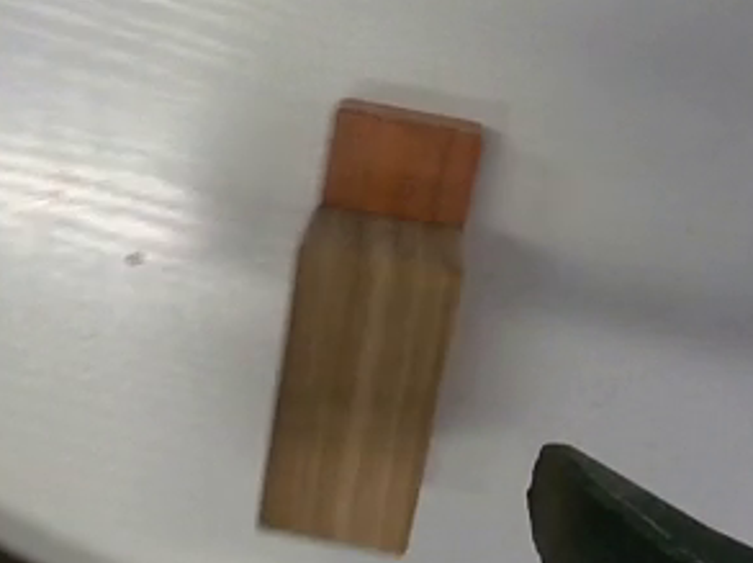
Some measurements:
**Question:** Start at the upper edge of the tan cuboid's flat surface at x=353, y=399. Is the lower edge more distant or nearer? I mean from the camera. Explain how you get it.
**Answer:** Normal (right, down, forward): [-0.01, 0.32, -0.95]
Result: more distant

